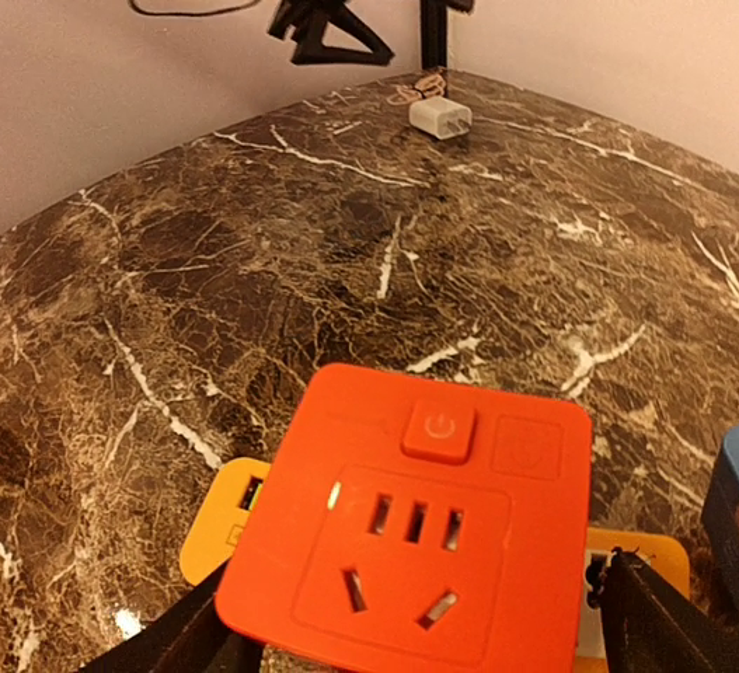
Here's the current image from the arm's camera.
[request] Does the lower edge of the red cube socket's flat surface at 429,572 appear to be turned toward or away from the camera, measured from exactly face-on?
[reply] toward the camera
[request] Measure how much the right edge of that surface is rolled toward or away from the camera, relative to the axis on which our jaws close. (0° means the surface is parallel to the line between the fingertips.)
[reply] 0 deg
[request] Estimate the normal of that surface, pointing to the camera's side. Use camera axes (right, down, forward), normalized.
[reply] (-0.10, -0.69, -0.71)
